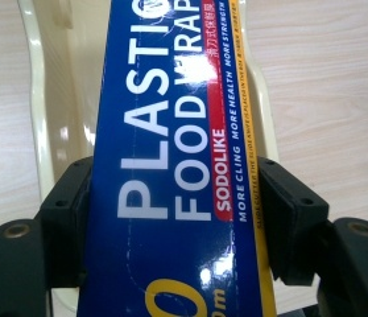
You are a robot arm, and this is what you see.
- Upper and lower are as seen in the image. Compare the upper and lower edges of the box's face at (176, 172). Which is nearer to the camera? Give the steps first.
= Normal (right, down, forward): x=0.10, y=-0.38, z=-0.92
Result: lower
